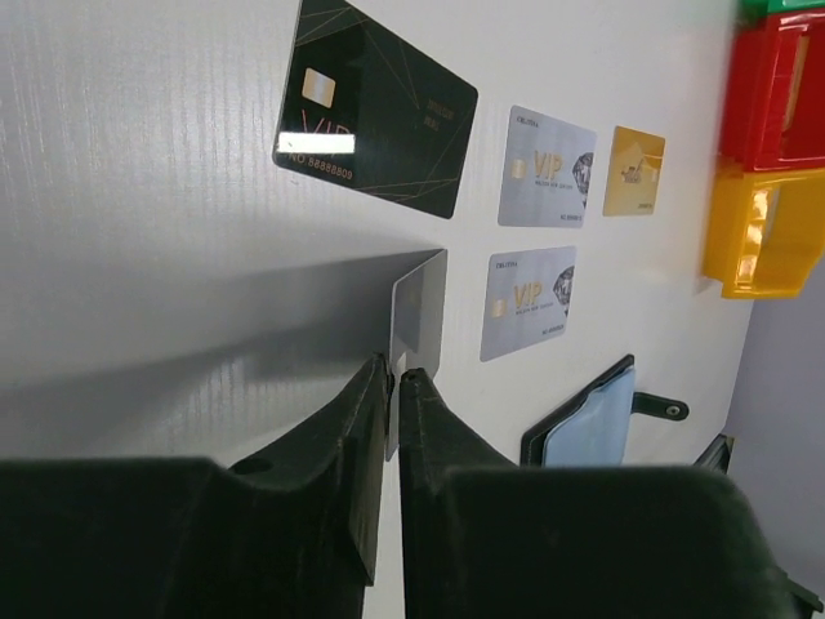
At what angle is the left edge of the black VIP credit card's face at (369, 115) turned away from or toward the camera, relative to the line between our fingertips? 46 degrees toward
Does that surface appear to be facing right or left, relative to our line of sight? right
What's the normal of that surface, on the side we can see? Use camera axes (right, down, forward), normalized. (0.71, 0.22, -0.67)
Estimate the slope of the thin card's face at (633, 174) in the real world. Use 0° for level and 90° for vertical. 0 degrees
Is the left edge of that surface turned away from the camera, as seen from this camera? no
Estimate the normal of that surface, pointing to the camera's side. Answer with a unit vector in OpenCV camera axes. (0.71, 0.21, -0.67)
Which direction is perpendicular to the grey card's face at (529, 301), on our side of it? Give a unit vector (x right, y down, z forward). (0.71, 0.21, -0.67)
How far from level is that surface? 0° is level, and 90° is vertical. 0 degrees
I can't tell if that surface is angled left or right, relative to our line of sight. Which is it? right
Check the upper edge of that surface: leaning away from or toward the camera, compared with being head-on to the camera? toward
